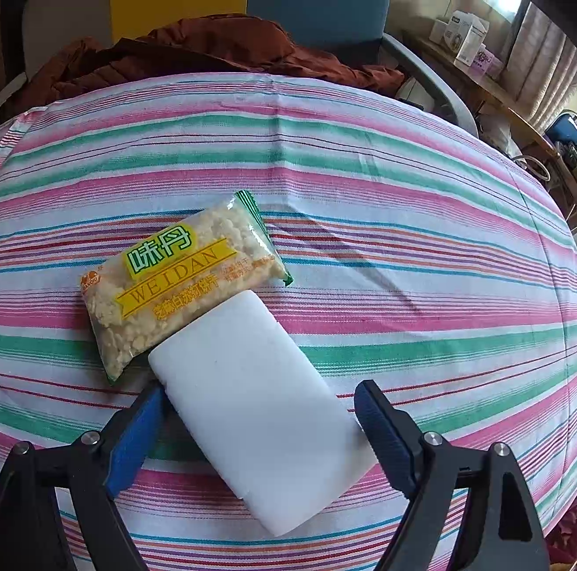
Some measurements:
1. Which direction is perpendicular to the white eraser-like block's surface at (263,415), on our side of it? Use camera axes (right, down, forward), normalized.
x=0.18, y=-0.43, z=-0.88
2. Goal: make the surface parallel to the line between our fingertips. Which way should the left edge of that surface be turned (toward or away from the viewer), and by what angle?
turn it away from the viewer by 5 degrees
